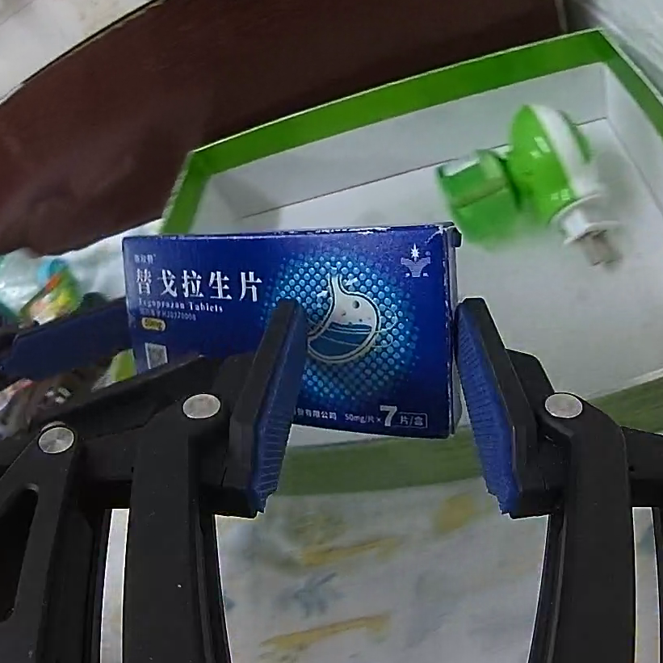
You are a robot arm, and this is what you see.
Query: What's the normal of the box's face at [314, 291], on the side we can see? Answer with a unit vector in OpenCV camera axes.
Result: (-0.44, 0.15, -0.88)
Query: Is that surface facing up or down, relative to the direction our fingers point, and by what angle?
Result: 22 deg up
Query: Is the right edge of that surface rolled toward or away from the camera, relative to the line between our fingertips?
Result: Toward the camera
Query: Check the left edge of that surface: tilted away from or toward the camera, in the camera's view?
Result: Away from the camera
